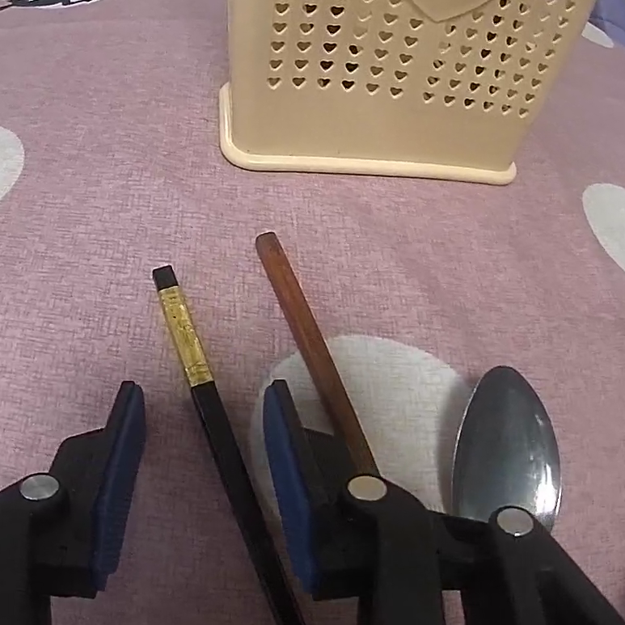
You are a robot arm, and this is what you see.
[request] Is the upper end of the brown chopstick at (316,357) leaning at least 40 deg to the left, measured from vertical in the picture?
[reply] Nope
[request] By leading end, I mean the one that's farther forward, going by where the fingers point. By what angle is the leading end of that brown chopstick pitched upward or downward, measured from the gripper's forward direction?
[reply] Upward by 39 deg
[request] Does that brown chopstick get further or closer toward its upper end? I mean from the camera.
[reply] Further
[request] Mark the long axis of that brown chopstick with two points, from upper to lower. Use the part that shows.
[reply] (260,234) and (370,480)
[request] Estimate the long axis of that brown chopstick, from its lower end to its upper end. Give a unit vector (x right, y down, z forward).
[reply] (-0.40, -0.82, 0.41)
